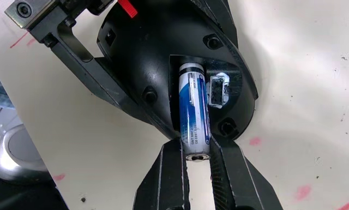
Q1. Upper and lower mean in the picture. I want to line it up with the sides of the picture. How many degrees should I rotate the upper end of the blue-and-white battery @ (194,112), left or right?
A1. Turn it right by 2°

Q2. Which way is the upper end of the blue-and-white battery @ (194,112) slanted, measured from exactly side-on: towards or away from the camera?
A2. Away

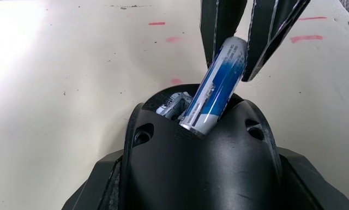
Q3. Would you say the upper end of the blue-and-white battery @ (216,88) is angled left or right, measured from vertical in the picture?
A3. Right

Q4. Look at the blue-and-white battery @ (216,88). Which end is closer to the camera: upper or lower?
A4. Lower

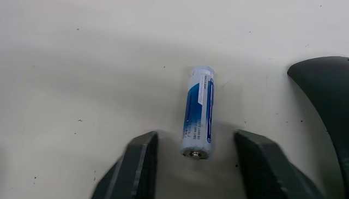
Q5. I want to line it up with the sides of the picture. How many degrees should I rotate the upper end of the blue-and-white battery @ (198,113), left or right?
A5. Turn it left by 4°

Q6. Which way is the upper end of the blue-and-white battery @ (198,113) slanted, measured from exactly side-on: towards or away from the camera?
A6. Away

